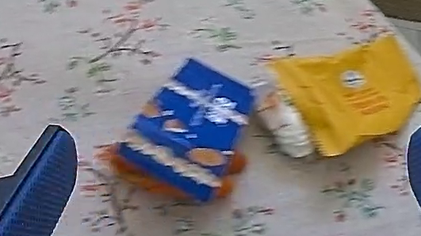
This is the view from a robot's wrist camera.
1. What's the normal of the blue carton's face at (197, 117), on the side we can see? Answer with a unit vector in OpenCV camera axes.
x=0.36, y=-0.75, z=-0.56
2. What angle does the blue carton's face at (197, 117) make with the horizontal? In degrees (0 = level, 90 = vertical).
29°
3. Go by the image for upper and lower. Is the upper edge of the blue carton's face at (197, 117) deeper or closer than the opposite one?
deeper
